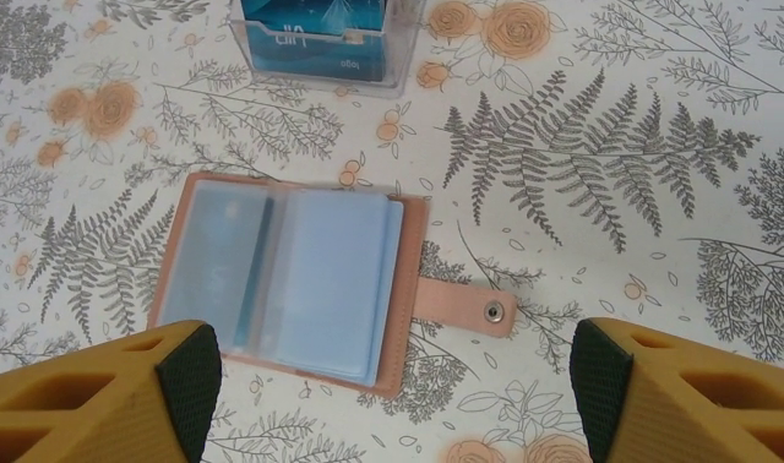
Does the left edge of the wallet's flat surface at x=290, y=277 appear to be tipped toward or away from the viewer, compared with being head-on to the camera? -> Away.
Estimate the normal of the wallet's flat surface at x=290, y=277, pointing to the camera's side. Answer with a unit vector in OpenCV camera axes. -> x=-0.27, y=-0.15, z=-0.95
